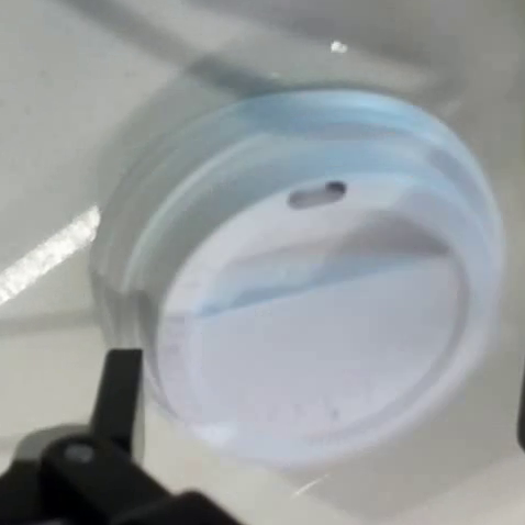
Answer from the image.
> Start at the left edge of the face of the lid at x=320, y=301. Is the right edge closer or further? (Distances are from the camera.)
Further.
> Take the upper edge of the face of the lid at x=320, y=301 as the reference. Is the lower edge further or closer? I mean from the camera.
Further.
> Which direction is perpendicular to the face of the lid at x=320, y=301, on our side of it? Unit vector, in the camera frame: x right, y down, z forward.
[0.24, 0.51, -0.83]
